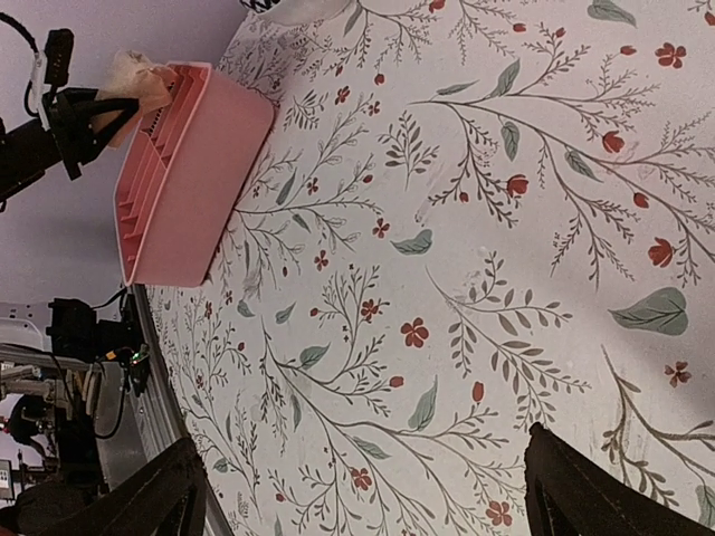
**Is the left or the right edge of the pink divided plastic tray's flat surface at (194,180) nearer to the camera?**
The left edge

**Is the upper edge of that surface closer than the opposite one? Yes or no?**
Yes

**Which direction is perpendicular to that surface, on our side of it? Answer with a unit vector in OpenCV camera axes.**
[0.63, 0.47, -0.62]

